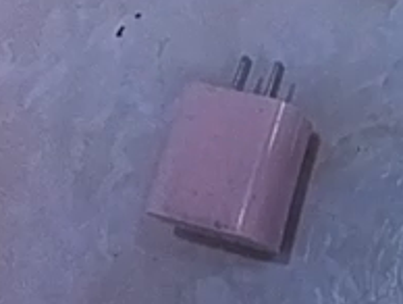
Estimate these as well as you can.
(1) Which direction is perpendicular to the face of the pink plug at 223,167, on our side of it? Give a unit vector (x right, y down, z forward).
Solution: x=-0.42, y=-0.32, z=-0.85
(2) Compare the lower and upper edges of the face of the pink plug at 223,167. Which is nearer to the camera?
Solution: The lower edge.
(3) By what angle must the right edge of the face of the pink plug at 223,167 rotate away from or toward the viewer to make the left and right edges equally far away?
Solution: Turn it 24° away from the viewer.
